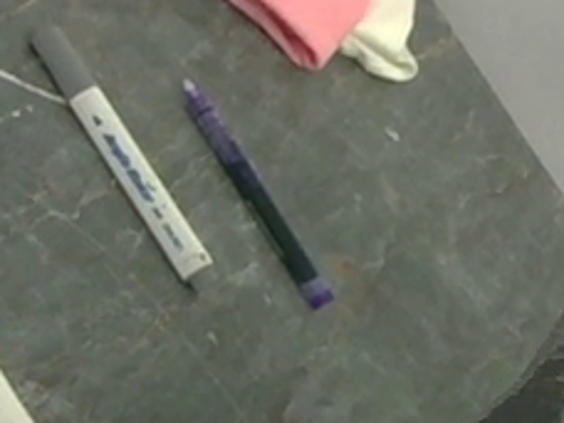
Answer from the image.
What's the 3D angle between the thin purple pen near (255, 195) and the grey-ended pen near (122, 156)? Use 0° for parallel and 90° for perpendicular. 3°
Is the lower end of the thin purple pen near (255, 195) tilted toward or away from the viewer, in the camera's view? Toward
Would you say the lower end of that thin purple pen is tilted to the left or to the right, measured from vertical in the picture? Right
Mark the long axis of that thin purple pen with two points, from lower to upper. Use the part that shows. (325, 305) and (183, 80)
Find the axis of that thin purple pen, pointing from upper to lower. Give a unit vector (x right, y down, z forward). (0.50, 0.83, -0.24)
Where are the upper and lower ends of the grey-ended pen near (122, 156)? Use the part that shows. (39, 29) and (201, 276)
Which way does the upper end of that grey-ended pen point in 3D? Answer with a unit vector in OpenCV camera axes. (-0.52, -0.83, 0.19)
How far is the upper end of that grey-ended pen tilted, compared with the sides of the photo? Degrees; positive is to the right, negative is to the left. -33
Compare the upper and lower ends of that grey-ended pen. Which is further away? Upper
